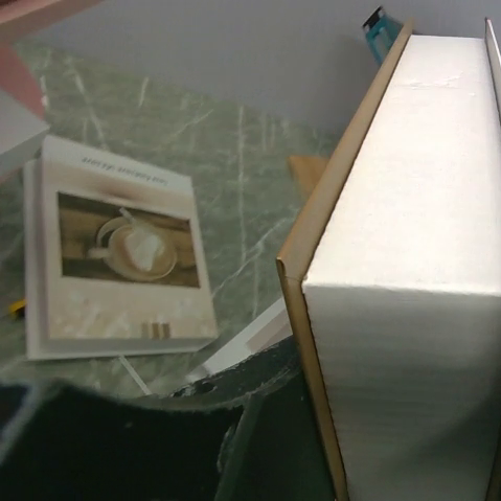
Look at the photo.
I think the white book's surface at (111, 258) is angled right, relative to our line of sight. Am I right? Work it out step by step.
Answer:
Normal (right, down, forward): [0.58, -0.46, -0.67]
Result: yes
